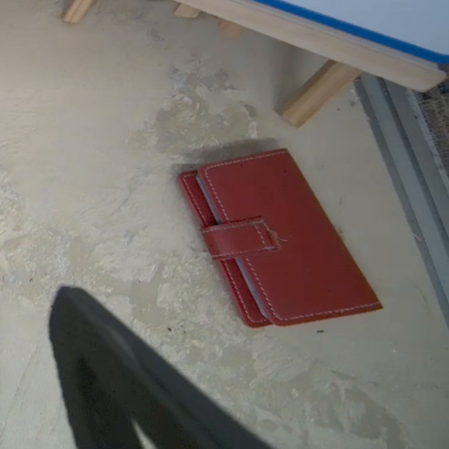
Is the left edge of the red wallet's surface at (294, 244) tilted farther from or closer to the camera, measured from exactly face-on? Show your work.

Normal (right, down, forward): (0.47, -0.15, -0.87)
Result: Closer

